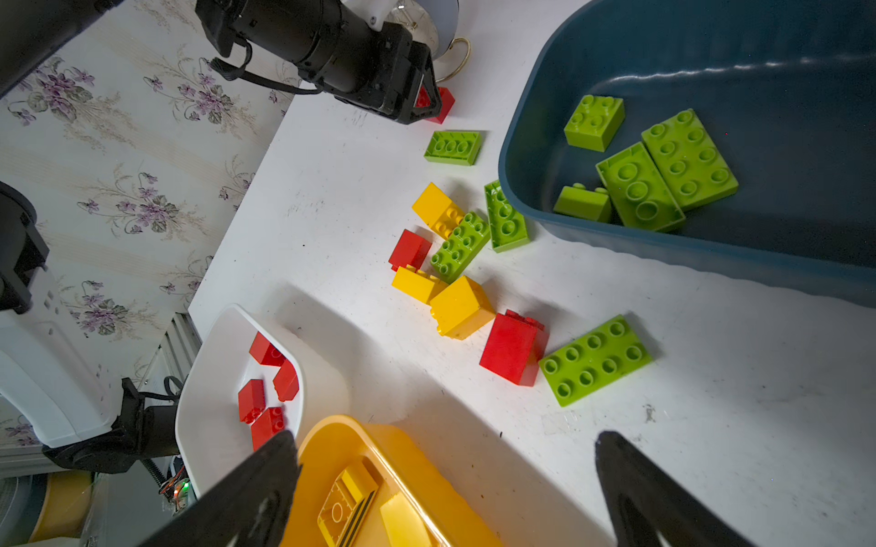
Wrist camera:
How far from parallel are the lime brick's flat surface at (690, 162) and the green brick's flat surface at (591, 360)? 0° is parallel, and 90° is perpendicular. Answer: 1 deg
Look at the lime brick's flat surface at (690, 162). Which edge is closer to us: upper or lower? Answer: lower
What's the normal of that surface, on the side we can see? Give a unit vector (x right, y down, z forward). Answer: [-0.57, -0.29, -0.77]
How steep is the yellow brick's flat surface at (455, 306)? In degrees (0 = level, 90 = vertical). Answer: 1 deg
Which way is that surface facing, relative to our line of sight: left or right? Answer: left
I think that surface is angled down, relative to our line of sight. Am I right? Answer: no
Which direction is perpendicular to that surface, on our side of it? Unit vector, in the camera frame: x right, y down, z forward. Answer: [-0.56, -0.29, -0.78]
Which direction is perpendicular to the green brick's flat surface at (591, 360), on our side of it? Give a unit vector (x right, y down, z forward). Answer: [-0.55, -0.30, -0.78]
